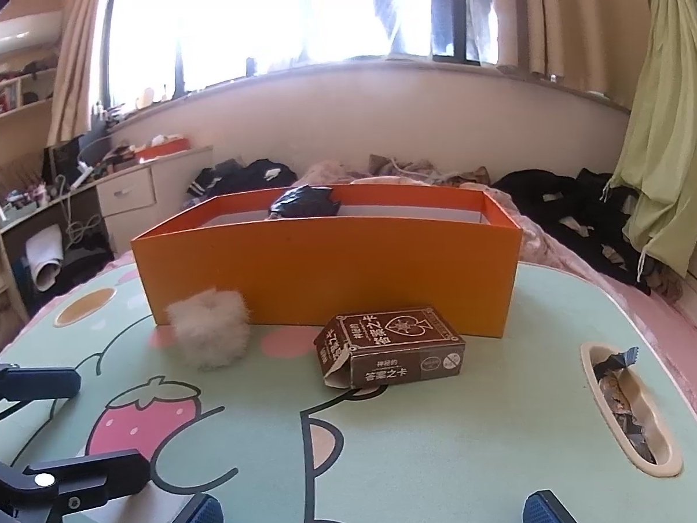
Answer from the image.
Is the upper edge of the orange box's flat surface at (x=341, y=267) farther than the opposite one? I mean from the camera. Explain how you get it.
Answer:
Normal (right, down, forward): x=-0.19, y=0.37, z=-0.91
Result: no
